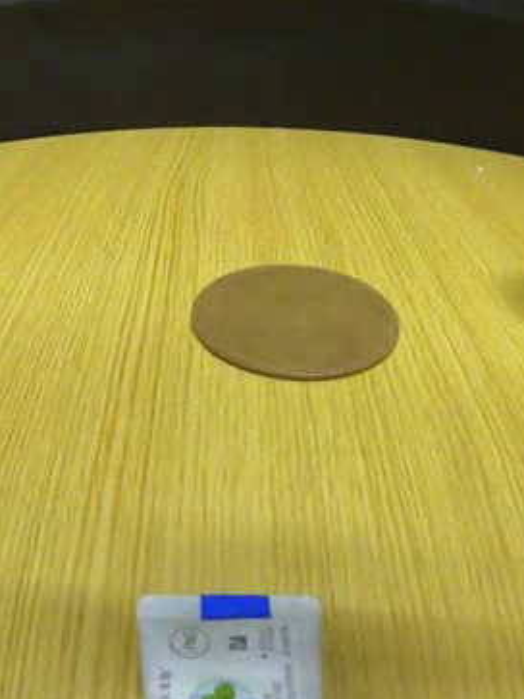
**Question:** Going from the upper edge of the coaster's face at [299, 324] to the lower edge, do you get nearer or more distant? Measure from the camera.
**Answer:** Nearer

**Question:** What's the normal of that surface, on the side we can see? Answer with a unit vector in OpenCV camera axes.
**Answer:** (0.05, -0.78, -0.62)

